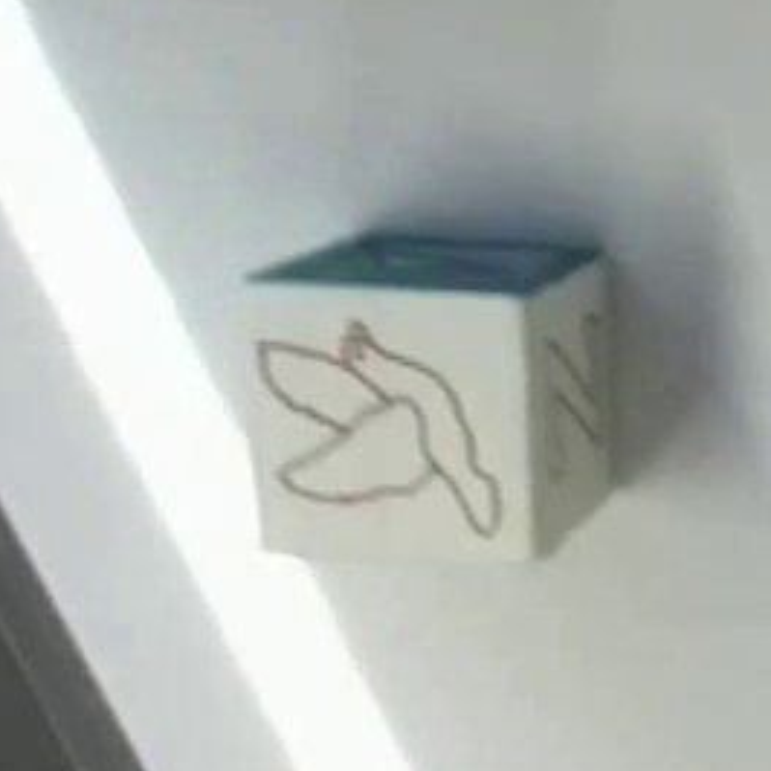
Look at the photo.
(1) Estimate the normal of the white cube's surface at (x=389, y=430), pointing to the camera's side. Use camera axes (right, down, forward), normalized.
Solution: (-0.34, 0.24, -0.91)
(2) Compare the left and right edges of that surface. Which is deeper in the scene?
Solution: the left edge
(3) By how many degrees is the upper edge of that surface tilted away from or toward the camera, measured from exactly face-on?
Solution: toward the camera by 16°
